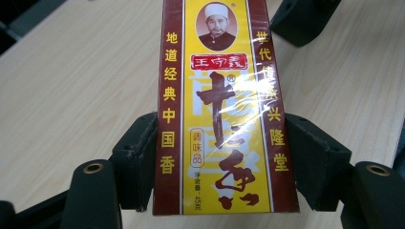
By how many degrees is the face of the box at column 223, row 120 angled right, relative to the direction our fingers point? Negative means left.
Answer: 0
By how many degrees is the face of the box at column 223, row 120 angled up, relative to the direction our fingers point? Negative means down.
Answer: 38
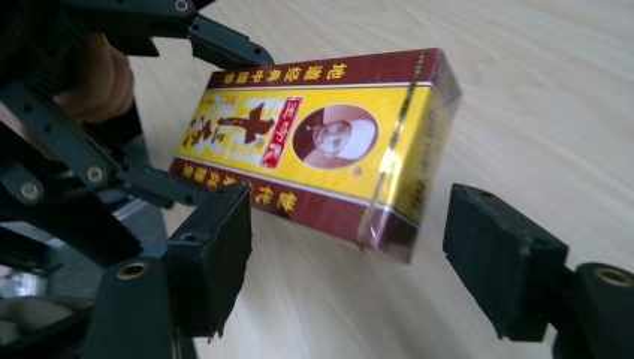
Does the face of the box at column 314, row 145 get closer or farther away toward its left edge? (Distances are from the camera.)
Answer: farther away
